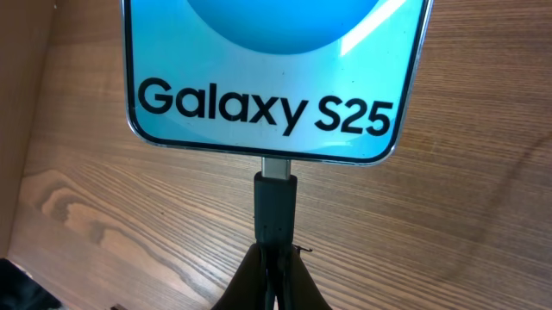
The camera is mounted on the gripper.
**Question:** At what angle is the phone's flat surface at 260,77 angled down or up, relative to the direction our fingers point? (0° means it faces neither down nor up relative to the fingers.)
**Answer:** 10 degrees up

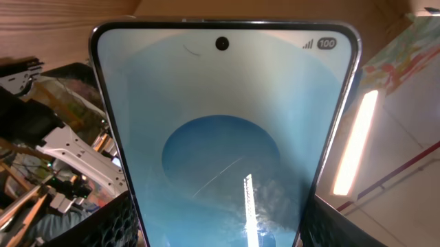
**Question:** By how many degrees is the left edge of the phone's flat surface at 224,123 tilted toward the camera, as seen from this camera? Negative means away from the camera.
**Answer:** -1

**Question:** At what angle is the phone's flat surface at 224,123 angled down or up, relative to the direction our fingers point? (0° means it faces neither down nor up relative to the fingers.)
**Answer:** 3 degrees down

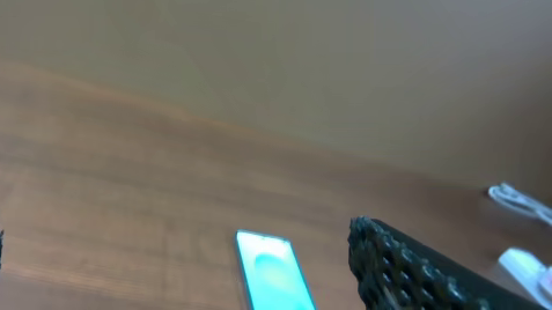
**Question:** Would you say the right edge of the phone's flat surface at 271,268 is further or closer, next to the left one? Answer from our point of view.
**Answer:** further

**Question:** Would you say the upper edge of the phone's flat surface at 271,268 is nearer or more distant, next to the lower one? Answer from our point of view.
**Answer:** more distant

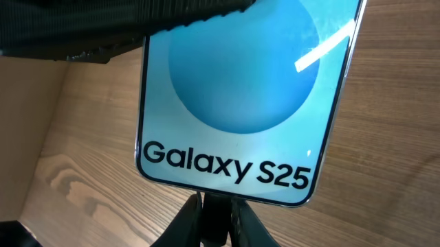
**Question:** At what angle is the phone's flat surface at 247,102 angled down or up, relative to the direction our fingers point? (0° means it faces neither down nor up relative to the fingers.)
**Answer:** 17 degrees up

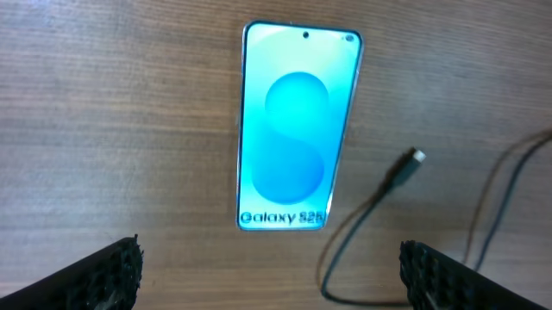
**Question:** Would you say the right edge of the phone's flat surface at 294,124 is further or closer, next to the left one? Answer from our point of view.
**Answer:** further

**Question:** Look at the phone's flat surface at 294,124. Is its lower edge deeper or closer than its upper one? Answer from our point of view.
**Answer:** deeper

